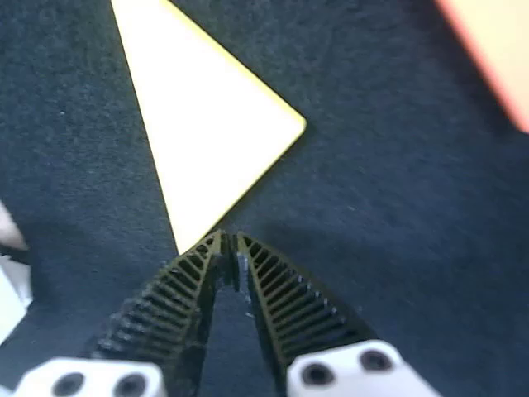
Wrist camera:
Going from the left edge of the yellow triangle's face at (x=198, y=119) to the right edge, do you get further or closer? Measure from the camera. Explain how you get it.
Normal (right, down, forward): [-0.15, 0.48, -0.86]
Result: Closer.
